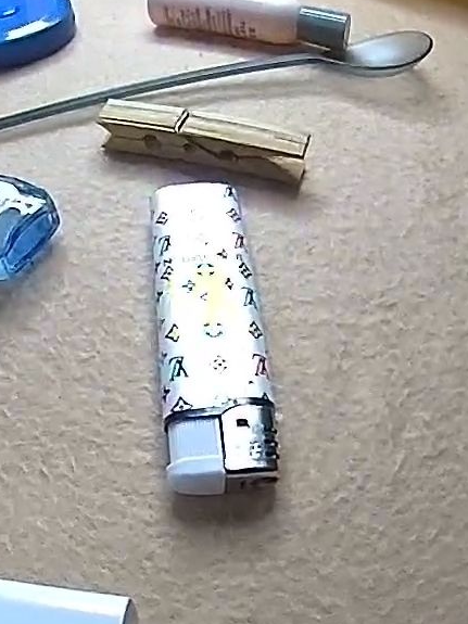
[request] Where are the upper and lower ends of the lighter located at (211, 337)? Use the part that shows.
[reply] (183, 183) and (232, 493)
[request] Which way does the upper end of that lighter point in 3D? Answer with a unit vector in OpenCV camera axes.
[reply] (-0.14, -0.80, 0.59)
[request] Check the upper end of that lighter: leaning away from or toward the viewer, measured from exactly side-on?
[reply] away
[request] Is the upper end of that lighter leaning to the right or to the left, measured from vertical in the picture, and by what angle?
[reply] left by 9°
